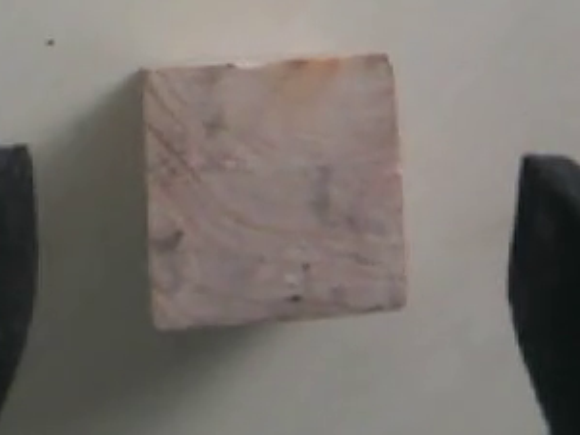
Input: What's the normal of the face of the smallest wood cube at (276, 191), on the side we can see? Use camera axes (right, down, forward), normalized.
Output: [0.16, 0.14, -0.98]
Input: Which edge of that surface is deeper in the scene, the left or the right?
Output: Right
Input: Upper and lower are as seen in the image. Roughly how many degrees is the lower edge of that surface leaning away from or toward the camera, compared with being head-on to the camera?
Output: Away by 7°
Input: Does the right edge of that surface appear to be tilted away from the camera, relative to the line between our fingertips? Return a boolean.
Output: True
